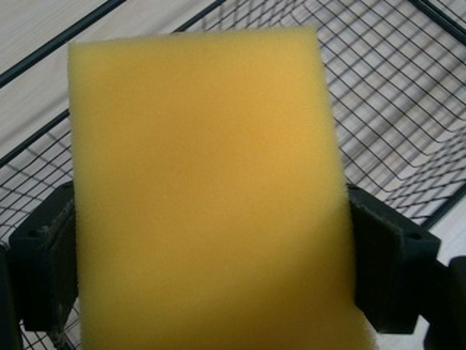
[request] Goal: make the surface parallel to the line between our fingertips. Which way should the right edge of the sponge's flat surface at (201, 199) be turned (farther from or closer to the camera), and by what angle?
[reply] turn it closer to the camera by 2°
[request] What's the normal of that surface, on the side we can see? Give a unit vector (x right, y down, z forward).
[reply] [0.21, -0.12, -0.97]
